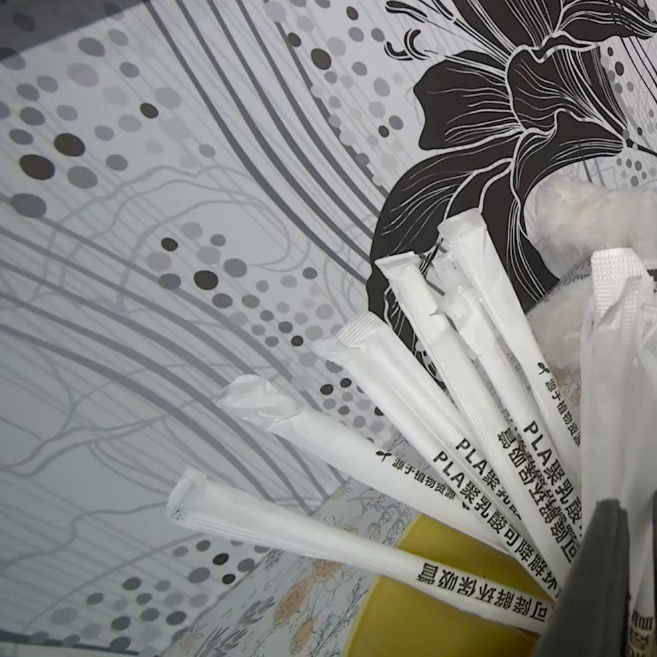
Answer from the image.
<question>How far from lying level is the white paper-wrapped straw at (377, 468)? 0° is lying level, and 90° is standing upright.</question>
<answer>58°</answer>
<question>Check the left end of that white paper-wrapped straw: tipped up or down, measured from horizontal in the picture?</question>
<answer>Up</answer>
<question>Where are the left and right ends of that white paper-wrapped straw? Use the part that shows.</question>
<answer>(229, 384) and (506, 541)</answer>
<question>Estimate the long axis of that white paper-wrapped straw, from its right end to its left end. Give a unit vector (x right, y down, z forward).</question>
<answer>[-0.80, -0.58, 0.19]</answer>
